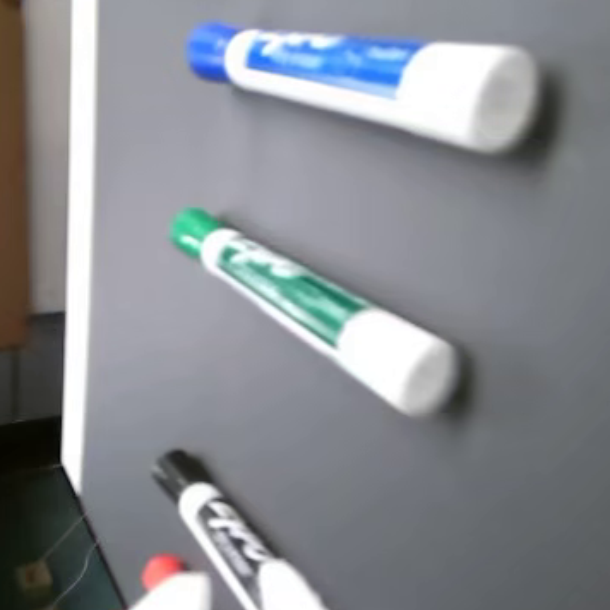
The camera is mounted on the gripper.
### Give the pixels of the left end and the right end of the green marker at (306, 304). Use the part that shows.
(174, 218) and (451, 399)

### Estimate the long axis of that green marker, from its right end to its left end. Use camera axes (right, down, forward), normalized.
(-0.60, -0.39, 0.70)

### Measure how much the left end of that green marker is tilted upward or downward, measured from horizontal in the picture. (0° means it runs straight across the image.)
33° up.

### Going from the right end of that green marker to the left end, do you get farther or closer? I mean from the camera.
Farther.

